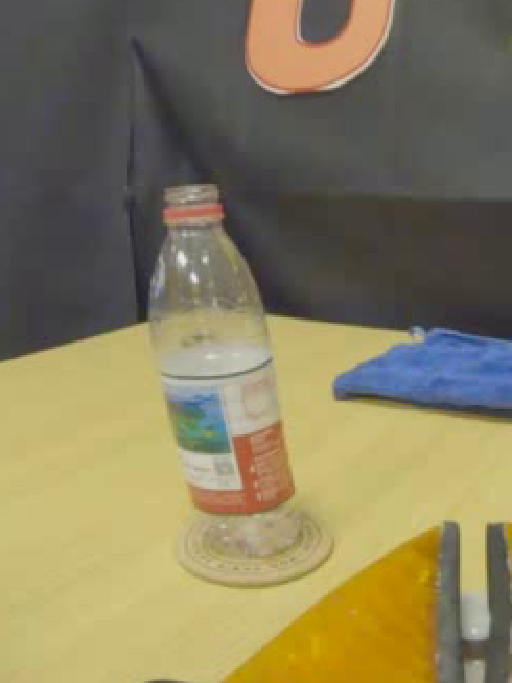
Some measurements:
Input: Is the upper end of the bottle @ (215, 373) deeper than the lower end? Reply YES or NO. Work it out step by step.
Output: Ends: upper (195, 185); lower (255, 559)
Axis, lower to upper (right, down, forward): (-0.10, -0.97, -0.22)
Result: NO
